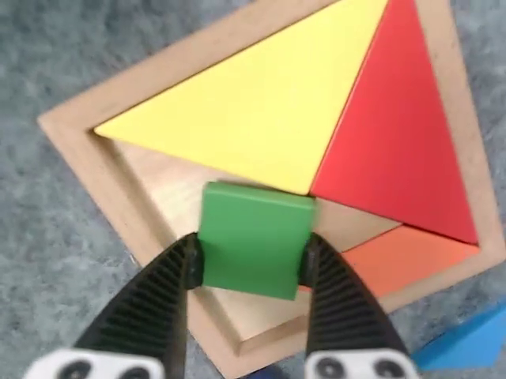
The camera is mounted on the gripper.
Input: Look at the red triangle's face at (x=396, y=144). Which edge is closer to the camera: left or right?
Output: the left edge
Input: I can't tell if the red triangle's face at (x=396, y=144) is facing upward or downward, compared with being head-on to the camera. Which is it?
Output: downward
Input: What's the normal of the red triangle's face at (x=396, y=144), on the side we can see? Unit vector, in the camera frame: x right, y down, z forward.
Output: (0.12, 0.36, -0.93)
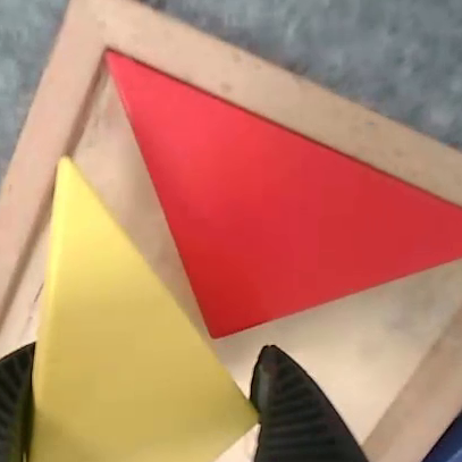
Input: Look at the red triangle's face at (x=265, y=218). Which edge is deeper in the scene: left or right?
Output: the right edge
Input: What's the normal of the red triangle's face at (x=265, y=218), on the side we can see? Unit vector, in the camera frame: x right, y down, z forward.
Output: (0.16, 0.24, -0.96)
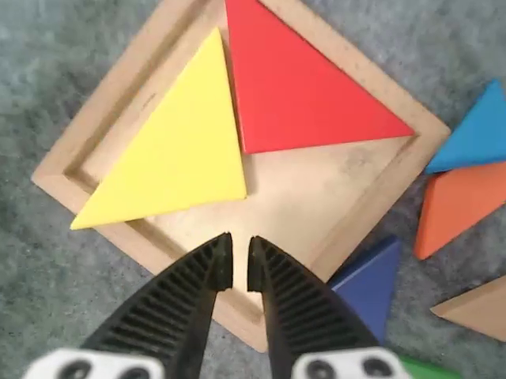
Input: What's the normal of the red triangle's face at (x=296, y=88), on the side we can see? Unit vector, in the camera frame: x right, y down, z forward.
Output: (0.01, 0.13, -0.99)
